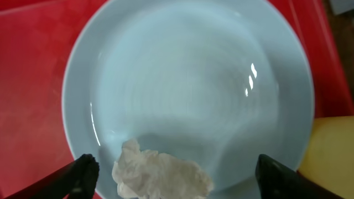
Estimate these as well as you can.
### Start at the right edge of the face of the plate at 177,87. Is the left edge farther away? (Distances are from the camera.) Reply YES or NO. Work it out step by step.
Normal (right, down, forward): x=0.19, y=0.00, z=-0.98
Result: NO

